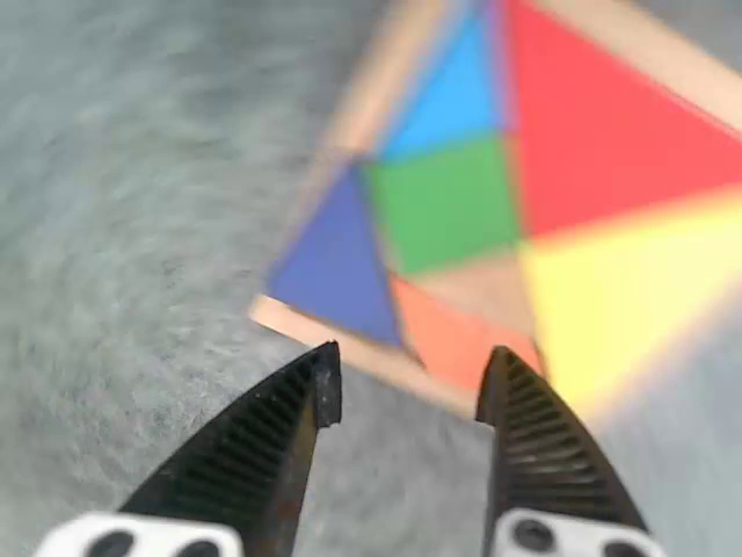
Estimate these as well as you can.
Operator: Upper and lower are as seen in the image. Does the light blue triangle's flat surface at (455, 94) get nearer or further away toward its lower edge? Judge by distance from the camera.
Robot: Further away
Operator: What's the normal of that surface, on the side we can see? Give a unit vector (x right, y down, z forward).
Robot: [-0.17, 0.51, -0.85]
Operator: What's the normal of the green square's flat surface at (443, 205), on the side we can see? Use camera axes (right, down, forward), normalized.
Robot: [-0.16, 0.50, -0.85]
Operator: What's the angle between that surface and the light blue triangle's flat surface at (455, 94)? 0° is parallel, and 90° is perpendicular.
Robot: 1°
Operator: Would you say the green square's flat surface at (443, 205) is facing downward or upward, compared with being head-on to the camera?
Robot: Down
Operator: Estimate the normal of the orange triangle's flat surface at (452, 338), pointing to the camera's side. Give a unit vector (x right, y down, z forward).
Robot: [-0.14, 0.46, -0.87]
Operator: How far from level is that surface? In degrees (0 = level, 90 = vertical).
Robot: 3°
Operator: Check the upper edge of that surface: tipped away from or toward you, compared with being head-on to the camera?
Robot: Toward
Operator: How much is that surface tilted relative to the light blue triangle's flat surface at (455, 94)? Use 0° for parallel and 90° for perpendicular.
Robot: 3°
